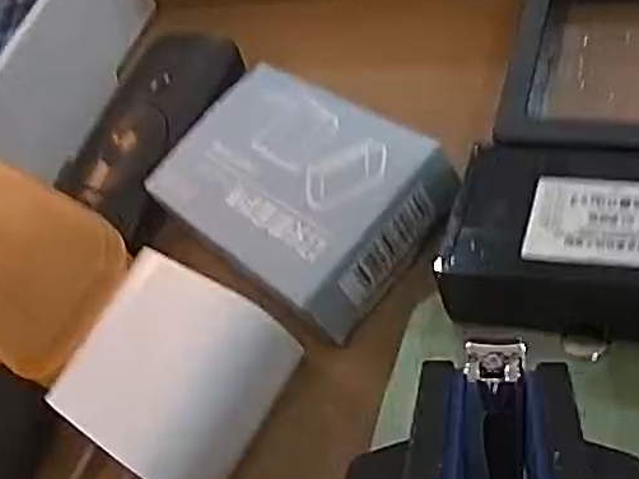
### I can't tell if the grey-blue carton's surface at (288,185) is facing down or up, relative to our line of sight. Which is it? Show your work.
Normal (right, down, forward): [-0.38, -0.51, -0.77]
Result: Up.

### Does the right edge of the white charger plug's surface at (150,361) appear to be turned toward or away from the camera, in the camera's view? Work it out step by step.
Normal (right, down, forward): [-0.36, -0.49, -0.79]
Result: Toward.

